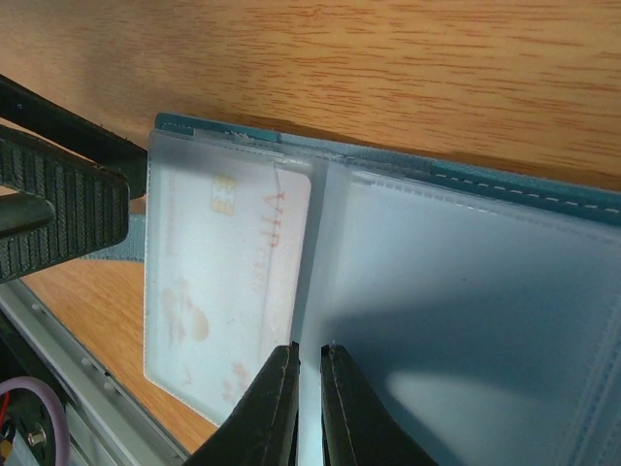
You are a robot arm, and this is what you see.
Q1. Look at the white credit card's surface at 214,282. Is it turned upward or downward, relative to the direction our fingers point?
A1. Up

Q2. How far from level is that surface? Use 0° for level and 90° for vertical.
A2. 6°

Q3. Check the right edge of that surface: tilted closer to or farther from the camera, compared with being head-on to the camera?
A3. Closer

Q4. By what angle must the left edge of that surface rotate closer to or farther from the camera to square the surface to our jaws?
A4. Turn it closer to the camera by 30°

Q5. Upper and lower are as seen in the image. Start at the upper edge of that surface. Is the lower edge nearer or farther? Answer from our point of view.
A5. Farther

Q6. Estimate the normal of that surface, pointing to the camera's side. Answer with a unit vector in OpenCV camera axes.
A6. x=-0.51, y=0.18, z=-0.84

